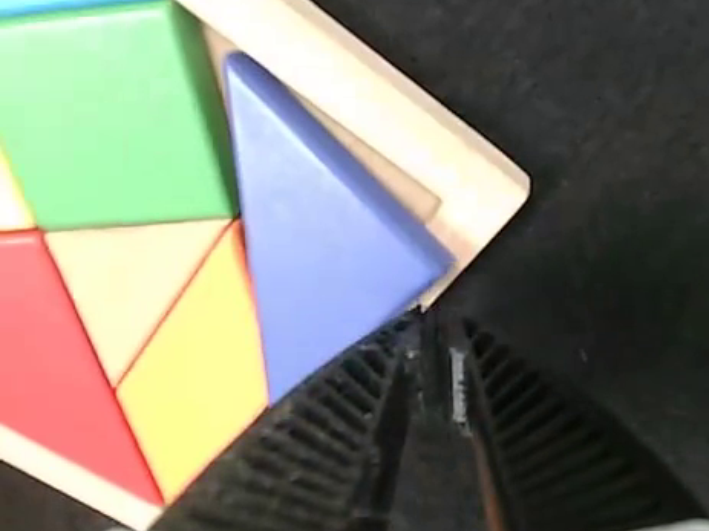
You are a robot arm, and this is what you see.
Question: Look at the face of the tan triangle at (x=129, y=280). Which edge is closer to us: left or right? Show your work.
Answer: Normal (right, down, forward): (-0.16, 0.50, -0.85)
Result: right

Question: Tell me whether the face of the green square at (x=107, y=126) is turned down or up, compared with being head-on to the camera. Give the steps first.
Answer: Normal (right, down, forward): (-0.18, 0.48, -0.86)
Result: down

